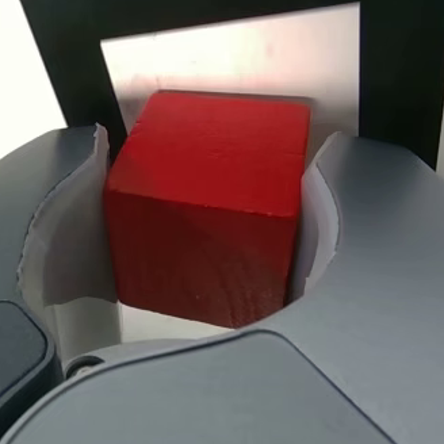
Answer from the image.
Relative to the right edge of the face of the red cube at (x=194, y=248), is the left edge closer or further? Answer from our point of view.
further
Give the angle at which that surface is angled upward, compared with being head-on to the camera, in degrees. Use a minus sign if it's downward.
-39
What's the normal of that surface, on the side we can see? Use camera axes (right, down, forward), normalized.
[-0.18, 0.58, -0.79]
